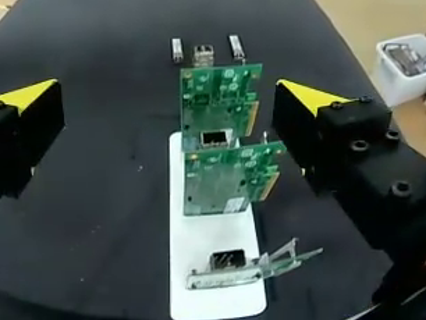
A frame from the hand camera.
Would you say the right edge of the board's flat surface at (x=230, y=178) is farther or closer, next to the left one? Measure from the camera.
farther
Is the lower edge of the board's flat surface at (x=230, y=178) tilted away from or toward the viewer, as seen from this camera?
away
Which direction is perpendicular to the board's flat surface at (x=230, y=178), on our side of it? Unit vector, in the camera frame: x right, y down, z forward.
x=0.10, y=0.85, z=-0.51
